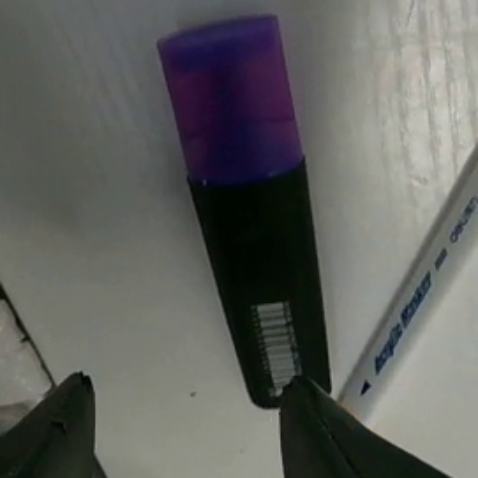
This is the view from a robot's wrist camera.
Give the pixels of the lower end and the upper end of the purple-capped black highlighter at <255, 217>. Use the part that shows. <293, 403> and <215, 23>
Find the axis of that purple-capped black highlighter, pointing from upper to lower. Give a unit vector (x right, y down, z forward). x=0.19, y=0.85, z=0.49
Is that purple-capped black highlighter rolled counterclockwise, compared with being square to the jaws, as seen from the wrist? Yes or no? Yes
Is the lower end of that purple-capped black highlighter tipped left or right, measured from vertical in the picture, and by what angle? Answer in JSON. {"direction": "right", "degrees": 12}
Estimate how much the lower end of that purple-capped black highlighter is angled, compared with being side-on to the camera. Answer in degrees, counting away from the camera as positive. 30
